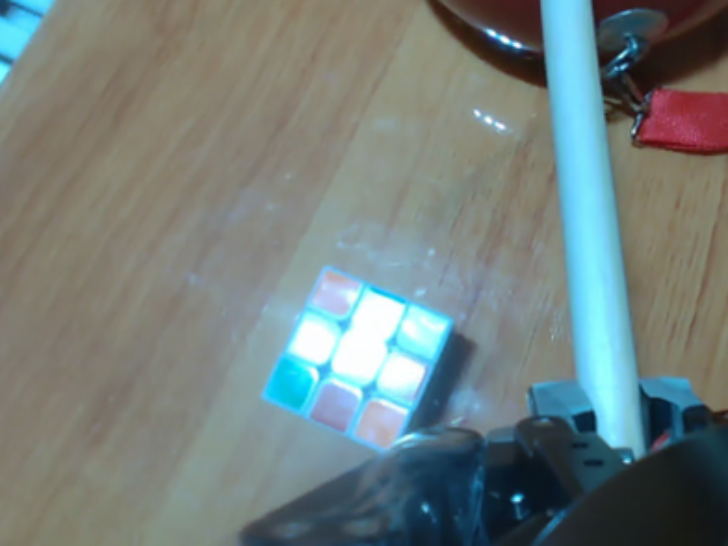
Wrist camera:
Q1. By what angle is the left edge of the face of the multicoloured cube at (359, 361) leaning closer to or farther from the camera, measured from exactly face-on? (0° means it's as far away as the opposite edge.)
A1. 7° farther from the camera

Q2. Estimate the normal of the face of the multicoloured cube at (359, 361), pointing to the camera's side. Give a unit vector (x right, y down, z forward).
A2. (-0.12, -0.19, -0.97)

